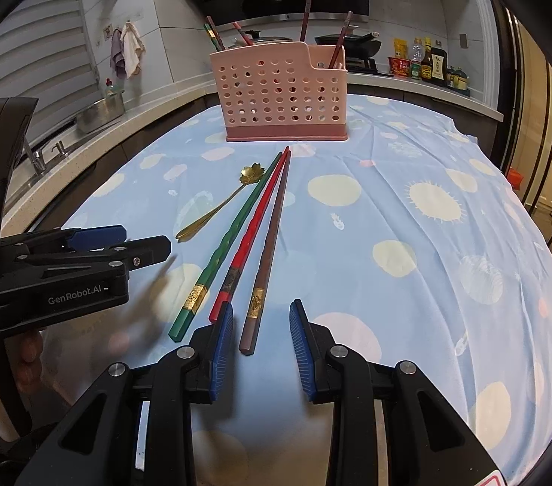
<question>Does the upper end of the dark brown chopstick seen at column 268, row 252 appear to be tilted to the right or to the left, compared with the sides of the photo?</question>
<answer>Right</answer>
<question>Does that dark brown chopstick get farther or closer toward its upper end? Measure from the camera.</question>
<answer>Farther</answer>
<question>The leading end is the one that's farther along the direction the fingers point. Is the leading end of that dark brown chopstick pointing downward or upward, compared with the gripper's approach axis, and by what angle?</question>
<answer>Up by 33 deg</answer>
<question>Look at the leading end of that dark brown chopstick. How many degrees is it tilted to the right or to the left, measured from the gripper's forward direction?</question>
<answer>Right by 12 deg</answer>
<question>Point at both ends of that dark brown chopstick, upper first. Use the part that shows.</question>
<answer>column 289, row 150 and column 245, row 354</answer>
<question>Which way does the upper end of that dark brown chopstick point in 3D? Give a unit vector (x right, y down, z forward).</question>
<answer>(0.14, -0.71, 0.70)</answer>
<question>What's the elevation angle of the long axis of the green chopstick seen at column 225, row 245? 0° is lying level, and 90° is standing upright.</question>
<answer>1 deg</answer>
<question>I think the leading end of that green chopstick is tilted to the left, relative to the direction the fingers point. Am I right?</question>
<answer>No</answer>
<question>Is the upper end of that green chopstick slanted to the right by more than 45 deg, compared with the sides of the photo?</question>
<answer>No</answer>
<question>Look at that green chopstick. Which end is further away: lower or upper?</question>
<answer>Upper</answer>
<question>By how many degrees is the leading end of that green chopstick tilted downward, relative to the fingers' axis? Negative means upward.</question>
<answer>-34</answer>
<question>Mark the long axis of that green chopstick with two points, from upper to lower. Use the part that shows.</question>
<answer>column 281, row 152 and column 173, row 340</answer>
